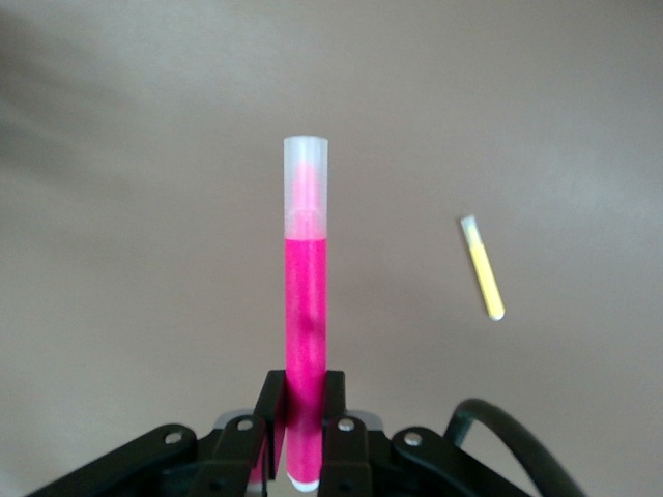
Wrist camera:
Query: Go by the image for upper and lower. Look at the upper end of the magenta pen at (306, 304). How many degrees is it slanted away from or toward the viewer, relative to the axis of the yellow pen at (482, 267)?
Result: away by 10°
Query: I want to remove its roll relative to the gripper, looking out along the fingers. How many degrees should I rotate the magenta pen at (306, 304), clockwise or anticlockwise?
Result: turn it anticlockwise by 1°
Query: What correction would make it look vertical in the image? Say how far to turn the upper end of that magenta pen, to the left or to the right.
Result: 0°
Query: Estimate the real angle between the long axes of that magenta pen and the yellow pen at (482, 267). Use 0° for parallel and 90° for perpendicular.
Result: 26°
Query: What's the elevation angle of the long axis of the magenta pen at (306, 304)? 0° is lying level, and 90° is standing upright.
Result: 11°
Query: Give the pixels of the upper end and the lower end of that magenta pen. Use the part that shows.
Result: (306, 136) and (306, 491)
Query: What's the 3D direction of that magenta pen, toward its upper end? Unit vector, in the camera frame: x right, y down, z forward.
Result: x=0.00, y=-1.00, z=-0.03
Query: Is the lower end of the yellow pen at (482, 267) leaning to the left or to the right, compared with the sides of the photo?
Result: right
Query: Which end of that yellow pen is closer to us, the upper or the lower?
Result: upper
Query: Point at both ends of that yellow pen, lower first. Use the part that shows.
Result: (499, 320) and (466, 216)
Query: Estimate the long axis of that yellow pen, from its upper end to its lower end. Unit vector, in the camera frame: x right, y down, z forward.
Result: x=0.37, y=0.90, z=0.24
